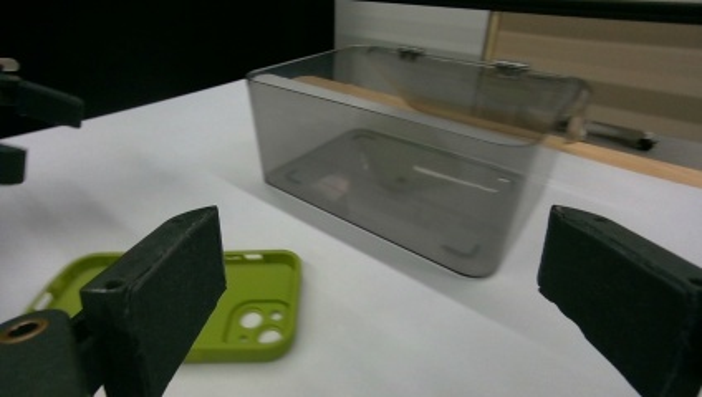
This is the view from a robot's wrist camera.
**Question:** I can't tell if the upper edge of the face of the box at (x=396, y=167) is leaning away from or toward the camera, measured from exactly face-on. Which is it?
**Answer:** toward

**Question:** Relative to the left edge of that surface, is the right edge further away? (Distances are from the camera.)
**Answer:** no

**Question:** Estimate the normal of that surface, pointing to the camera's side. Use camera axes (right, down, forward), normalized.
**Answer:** x=-0.61, y=0.43, z=-0.66

